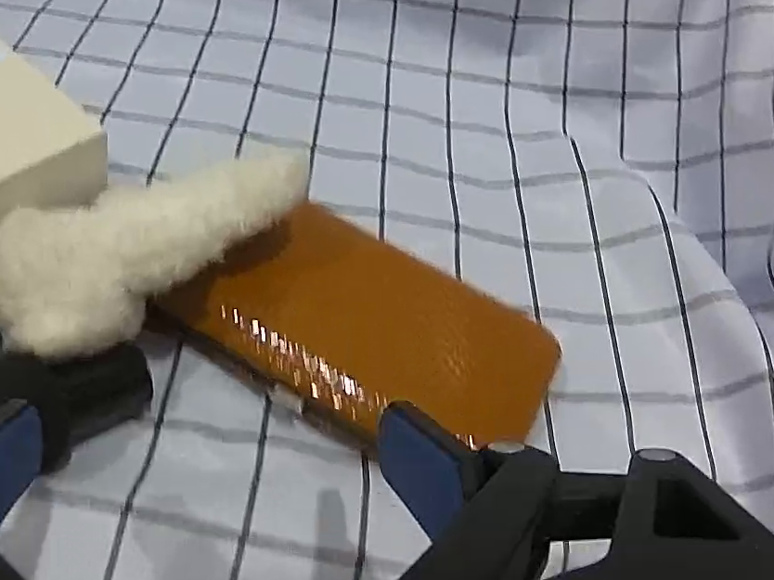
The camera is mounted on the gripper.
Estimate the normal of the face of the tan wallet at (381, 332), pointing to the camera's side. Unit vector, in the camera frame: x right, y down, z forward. [0.24, -0.61, -0.76]
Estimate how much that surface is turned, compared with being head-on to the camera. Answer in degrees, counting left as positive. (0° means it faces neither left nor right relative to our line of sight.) -17
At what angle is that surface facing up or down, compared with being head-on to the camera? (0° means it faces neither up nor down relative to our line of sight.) up by 35°
